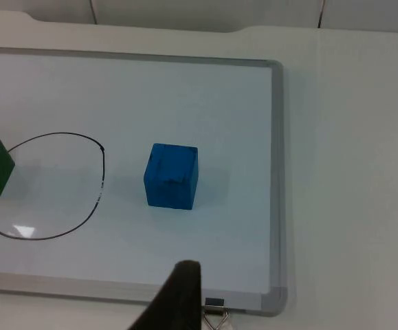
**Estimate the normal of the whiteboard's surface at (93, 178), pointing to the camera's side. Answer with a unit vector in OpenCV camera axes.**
(-0.04, -0.67, -0.74)

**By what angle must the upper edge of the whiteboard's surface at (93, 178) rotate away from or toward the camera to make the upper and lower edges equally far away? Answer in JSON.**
{"turn": "toward", "degrees": 41}

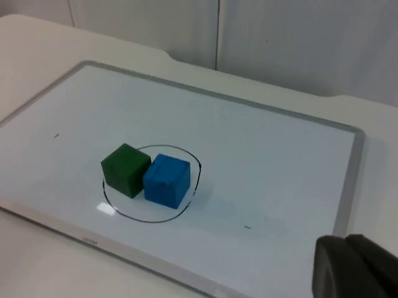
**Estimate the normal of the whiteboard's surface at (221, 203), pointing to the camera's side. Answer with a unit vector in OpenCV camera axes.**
(0.01, -0.75, -0.66)

